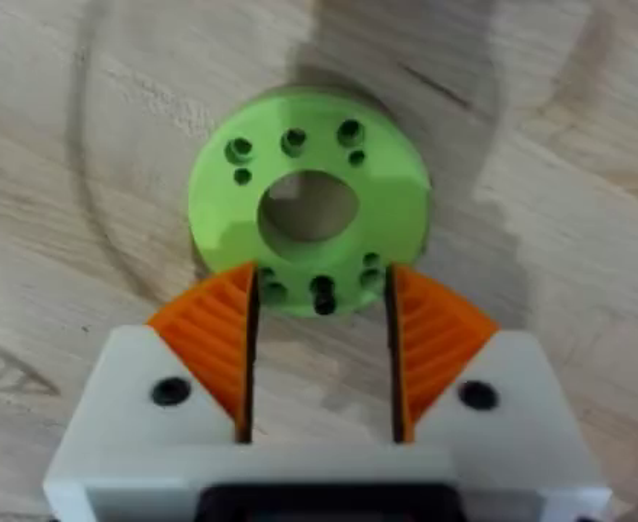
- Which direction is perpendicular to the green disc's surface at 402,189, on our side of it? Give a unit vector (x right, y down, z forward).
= (0.00, 0.48, -0.88)
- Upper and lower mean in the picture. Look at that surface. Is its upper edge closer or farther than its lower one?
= Closer.
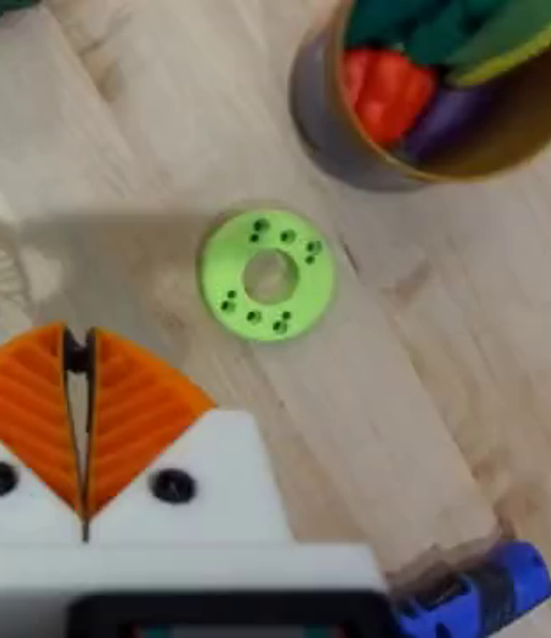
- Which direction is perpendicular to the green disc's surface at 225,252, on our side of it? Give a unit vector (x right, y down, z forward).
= (0.32, 0.14, -0.94)
